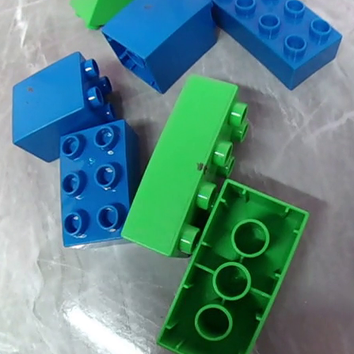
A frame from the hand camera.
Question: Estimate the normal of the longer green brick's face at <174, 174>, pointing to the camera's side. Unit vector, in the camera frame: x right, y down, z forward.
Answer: [-0.20, -0.25, -0.95]

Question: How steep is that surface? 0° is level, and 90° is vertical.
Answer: 1 degree

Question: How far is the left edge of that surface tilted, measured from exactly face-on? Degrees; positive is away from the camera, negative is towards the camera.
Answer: 12

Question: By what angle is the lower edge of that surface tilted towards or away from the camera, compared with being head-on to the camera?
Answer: 15 degrees towards

